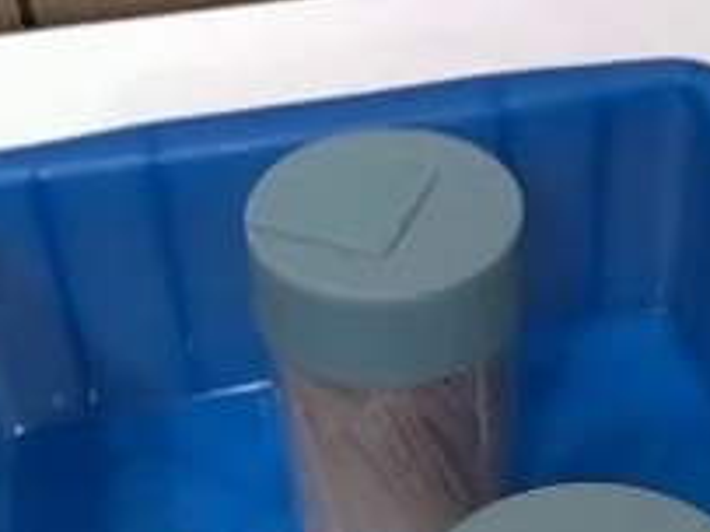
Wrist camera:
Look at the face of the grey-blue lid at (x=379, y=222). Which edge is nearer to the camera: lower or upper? The lower edge
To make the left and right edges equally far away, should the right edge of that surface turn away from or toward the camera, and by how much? Turn it away from the camera by 1°
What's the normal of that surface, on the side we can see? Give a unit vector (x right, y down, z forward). (-0.02, -0.74, -0.67)
